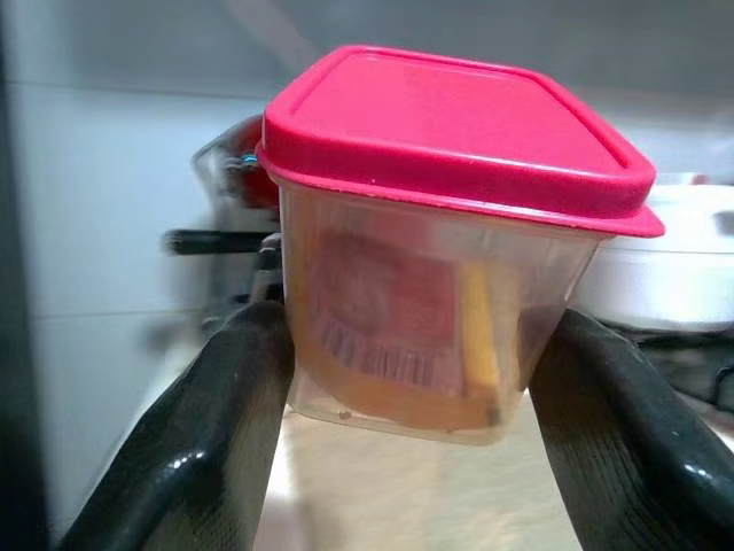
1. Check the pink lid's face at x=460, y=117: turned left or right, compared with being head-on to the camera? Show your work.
Normal (right, down, forward): x=0.10, y=-0.83, z=-0.55
Result: right
